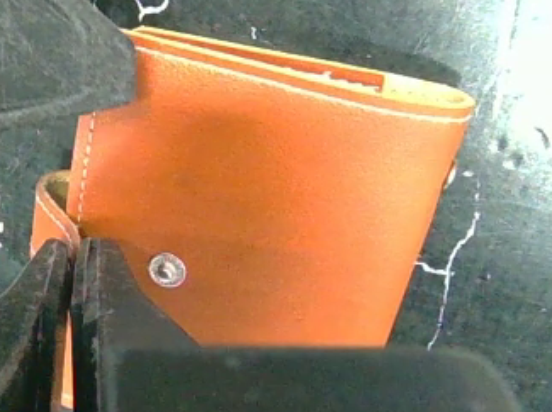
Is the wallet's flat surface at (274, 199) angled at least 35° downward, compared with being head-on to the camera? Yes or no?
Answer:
No.
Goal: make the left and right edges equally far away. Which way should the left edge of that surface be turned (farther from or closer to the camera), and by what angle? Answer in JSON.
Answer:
{"turn": "closer", "degrees": 1}
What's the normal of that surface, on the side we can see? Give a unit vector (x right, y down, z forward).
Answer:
[-0.01, 0.40, -0.91]
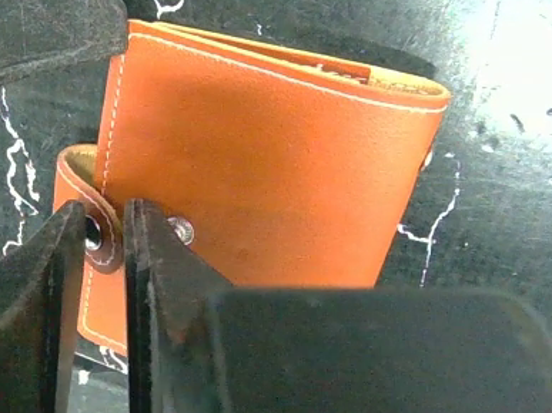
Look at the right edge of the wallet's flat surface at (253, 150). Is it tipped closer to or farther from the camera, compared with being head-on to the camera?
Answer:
Closer.
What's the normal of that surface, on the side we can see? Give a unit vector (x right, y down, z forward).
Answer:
[-0.17, 0.46, -0.87]
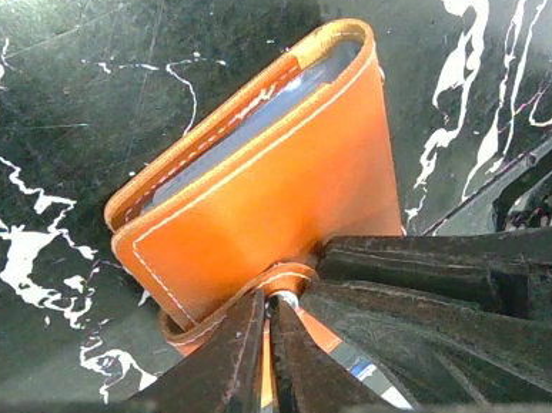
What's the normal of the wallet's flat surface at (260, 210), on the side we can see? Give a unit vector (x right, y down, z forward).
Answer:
[0.58, 0.53, -0.61]
